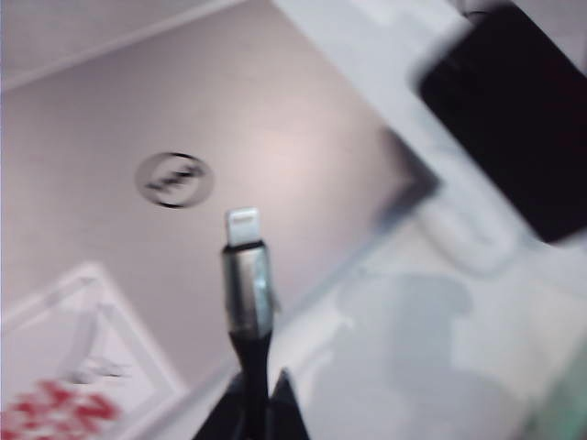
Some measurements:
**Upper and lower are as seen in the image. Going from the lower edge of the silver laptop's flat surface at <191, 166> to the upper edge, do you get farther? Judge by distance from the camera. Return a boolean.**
True

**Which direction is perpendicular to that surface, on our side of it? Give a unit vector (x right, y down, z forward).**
[0.23, -0.41, -0.88]

